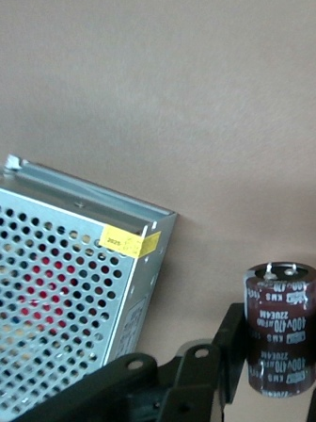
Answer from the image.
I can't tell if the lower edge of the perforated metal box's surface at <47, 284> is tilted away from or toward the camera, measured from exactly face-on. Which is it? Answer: Away from the camera
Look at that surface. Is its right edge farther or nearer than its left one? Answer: Nearer
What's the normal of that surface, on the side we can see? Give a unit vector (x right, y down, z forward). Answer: [-0.42, 0.18, -0.89]
